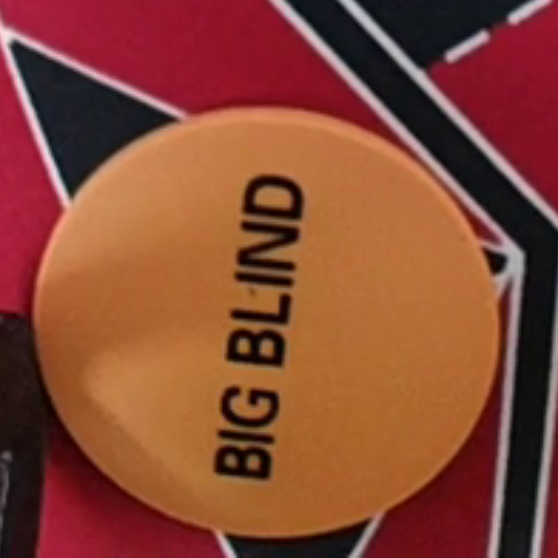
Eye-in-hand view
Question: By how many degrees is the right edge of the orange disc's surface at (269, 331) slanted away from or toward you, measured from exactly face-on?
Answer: 2° toward me.

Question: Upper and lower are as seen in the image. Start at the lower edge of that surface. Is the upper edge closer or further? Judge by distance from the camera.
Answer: Closer.

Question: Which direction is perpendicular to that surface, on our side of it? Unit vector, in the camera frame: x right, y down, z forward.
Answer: (-0.03, 0.30, -0.95)

